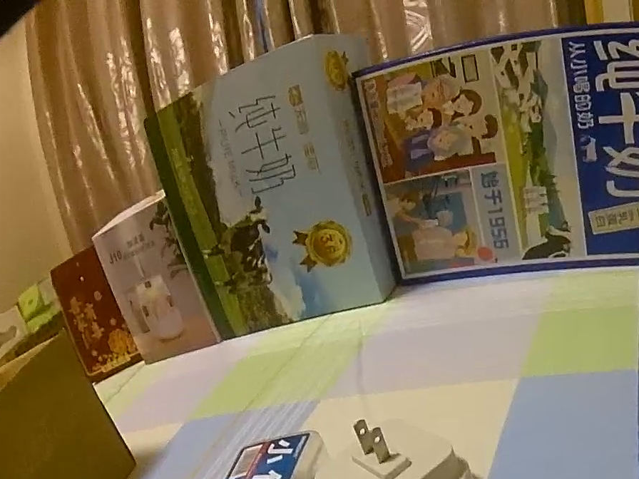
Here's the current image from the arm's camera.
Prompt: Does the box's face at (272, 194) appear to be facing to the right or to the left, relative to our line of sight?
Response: left

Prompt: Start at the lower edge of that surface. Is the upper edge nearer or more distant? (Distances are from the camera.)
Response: nearer

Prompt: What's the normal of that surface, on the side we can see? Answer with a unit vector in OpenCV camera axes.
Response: (-0.37, 0.32, -0.87)

